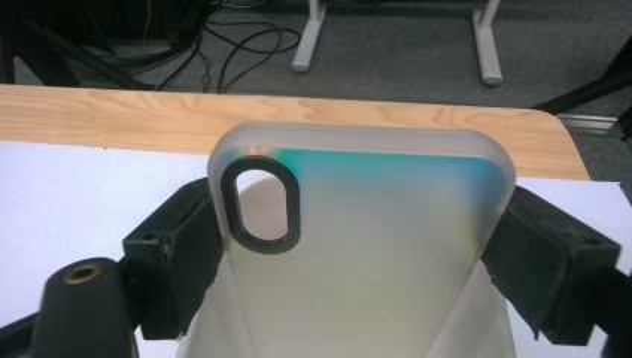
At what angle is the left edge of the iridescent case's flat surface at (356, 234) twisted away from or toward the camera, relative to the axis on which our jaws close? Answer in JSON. {"direction": "away", "degrees": 2}
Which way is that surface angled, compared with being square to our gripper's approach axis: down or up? down
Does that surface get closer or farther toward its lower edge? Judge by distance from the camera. farther
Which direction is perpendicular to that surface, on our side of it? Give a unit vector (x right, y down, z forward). x=-0.04, y=0.51, z=-0.86
